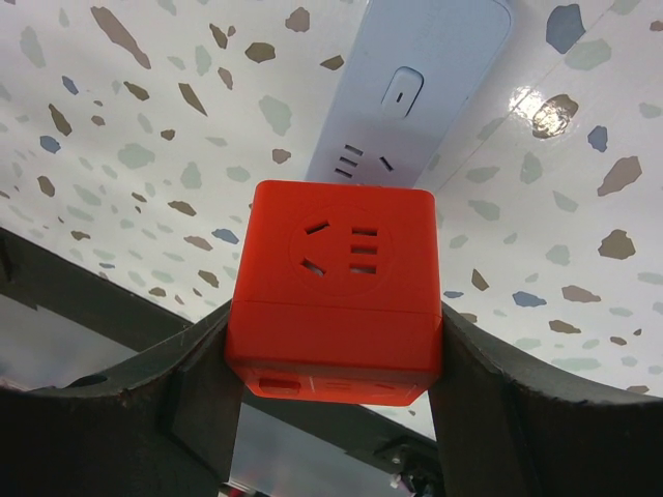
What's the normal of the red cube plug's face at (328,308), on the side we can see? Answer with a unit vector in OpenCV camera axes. x=0.01, y=-0.44, z=-0.90
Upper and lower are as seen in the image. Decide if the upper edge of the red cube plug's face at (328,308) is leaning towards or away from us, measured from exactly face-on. Away.
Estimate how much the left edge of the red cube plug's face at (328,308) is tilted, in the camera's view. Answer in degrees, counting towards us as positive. 0
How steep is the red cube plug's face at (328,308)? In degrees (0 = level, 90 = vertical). 72°.
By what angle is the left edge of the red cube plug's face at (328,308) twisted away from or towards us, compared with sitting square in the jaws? 2° towards.
